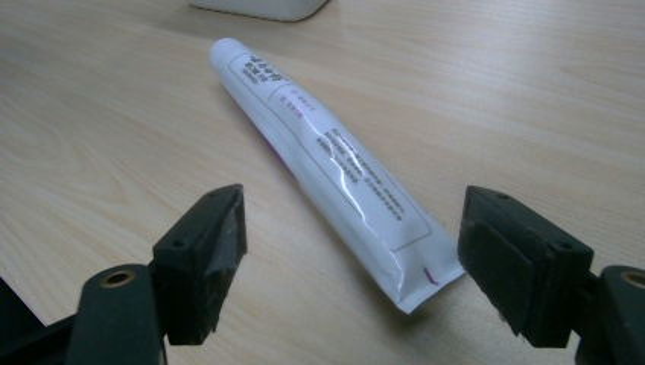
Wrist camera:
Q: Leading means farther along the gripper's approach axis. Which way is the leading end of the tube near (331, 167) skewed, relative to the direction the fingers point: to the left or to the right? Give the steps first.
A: Ends: upper (219, 39); lower (440, 293)
Axis, lower to upper (right, down, forward): (-0.55, -0.67, 0.50)
Fingers: (-0.01, -0.31, 0.95)
Result: to the left
